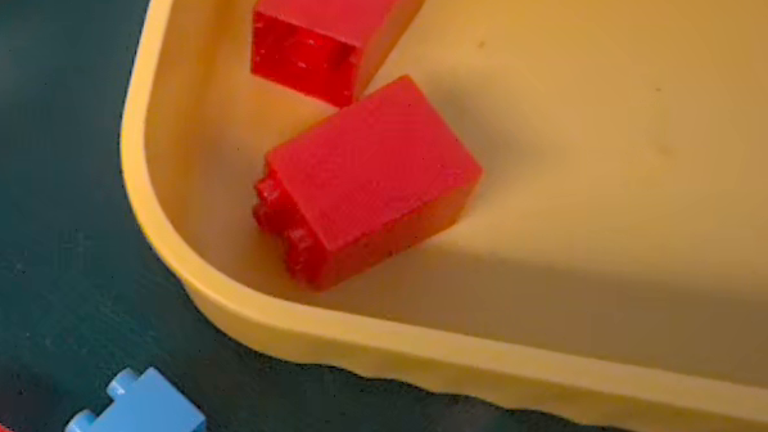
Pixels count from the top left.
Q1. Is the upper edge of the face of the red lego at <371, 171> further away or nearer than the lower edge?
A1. Further away

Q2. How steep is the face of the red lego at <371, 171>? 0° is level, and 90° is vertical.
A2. 5 degrees

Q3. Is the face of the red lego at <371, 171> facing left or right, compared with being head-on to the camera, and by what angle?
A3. 9 degrees right

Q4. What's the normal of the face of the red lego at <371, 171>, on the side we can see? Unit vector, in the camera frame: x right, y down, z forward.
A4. (0.17, -0.35, -0.92)

